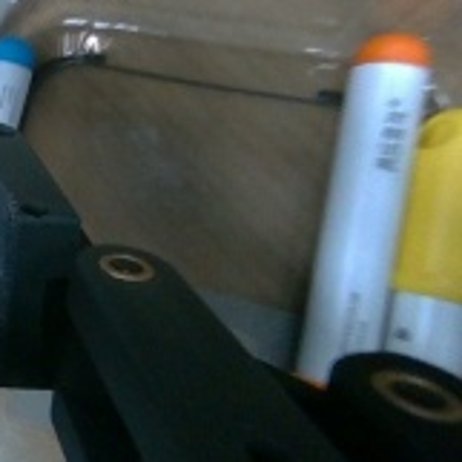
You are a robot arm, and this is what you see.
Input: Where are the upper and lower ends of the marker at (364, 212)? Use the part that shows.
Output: (401, 35) and (329, 386)
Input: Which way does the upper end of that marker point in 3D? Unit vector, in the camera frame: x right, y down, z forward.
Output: (0.22, -0.97, 0.10)
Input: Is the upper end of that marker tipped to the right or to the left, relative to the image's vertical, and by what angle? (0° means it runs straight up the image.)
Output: 11 degrees right
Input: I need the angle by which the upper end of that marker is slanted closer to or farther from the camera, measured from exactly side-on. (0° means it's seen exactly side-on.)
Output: 9 degrees farther
